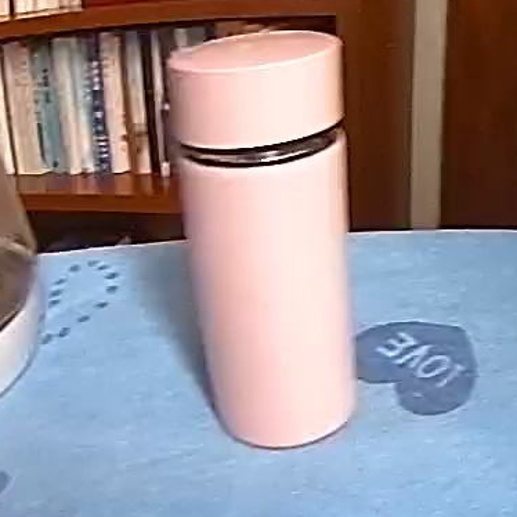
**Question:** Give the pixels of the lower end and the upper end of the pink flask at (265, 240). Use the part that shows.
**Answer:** (296, 445) and (246, 34)

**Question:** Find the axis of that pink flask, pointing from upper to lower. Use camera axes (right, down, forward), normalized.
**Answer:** (0.13, 0.89, 0.43)

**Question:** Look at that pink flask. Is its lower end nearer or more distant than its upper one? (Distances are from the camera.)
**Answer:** more distant

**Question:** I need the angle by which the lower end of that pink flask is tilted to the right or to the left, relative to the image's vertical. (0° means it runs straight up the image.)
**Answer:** right by 7°

